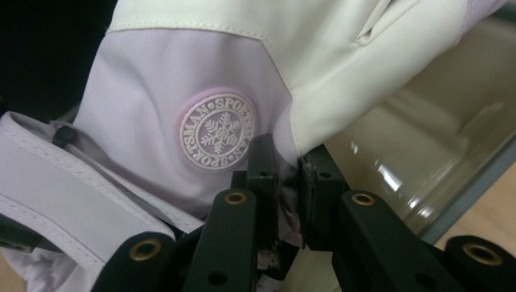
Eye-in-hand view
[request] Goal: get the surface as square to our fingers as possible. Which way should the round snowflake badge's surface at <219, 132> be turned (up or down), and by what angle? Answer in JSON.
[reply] {"turn": "up", "degrees": 5}
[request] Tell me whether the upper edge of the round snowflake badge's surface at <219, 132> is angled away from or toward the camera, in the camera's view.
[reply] toward
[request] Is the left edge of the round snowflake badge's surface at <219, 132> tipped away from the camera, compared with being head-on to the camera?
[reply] no
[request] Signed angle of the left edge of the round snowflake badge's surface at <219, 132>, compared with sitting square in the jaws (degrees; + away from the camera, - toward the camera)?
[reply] -16
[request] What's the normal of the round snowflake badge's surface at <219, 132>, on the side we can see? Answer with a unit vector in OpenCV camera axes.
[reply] (0.29, 0.37, -0.88)
